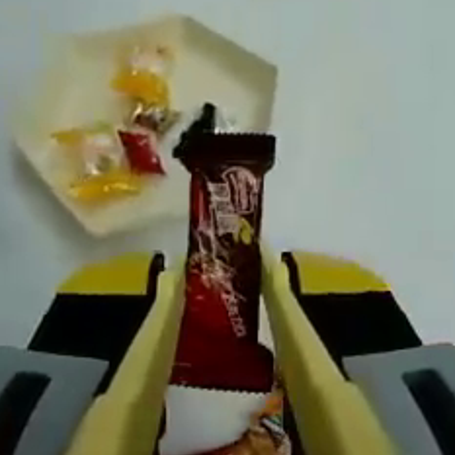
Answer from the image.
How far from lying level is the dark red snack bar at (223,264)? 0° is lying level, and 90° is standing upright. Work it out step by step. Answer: Ends: lower (221,392); upper (225,133)
Axis, upper to lower (right, down, forward): (-0.01, 0.96, -0.27)
Up: (0.00, -0.38, -0.92)
Result: 7°
